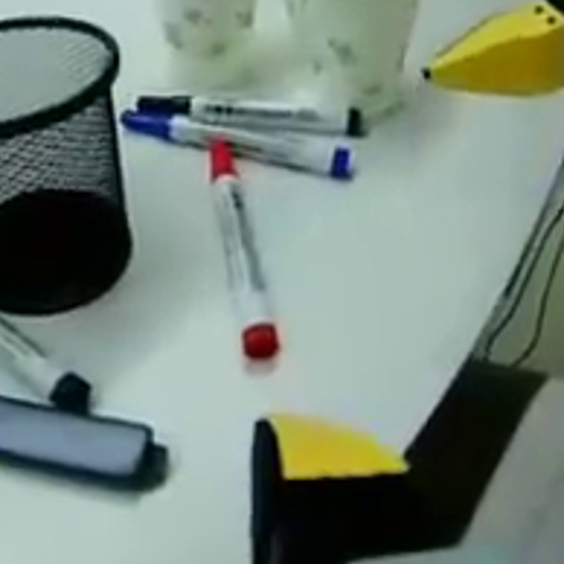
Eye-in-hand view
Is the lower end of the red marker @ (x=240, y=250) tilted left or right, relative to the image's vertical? right
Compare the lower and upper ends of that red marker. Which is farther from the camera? the upper end
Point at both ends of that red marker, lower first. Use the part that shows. (x=262, y=359) and (x=214, y=140)
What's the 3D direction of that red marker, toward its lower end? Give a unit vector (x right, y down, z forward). [0.21, 0.75, -0.63]
